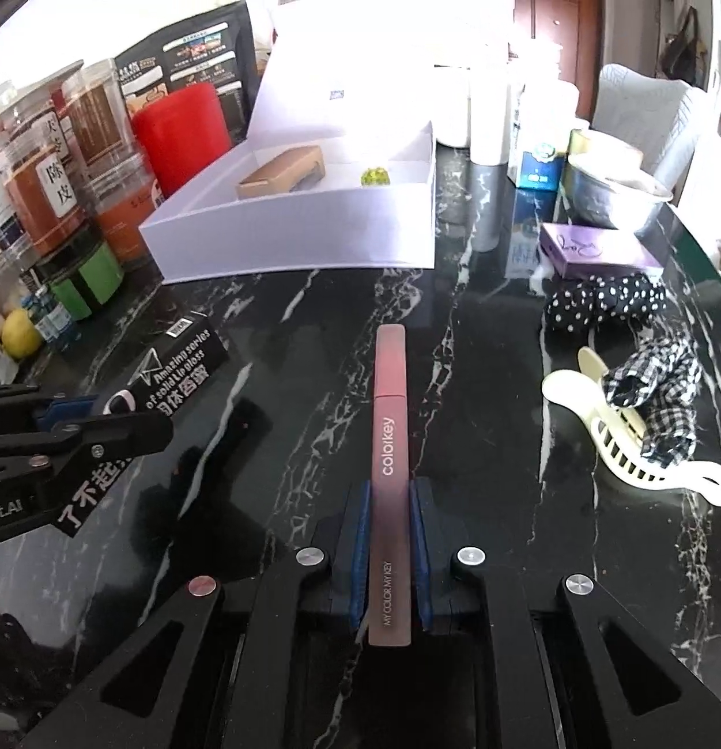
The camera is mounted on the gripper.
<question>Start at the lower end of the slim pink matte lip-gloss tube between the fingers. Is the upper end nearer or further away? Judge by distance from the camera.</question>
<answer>Further away.</answer>
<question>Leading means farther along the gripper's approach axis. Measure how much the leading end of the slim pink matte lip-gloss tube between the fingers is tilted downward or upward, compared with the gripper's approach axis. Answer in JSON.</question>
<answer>{"direction": "up", "degrees": 44}</answer>
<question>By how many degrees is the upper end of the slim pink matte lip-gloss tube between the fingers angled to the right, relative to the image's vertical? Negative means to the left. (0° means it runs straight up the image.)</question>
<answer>0</answer>
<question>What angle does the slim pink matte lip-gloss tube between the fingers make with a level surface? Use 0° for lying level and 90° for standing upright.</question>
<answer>3 degrees.</answer>
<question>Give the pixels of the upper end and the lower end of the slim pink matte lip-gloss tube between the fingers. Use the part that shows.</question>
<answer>(388, 324) and (390, 646)</answer>
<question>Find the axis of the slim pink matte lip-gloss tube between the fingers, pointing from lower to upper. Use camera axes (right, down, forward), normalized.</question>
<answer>[0.04, -0.83, 0.56]</answer>
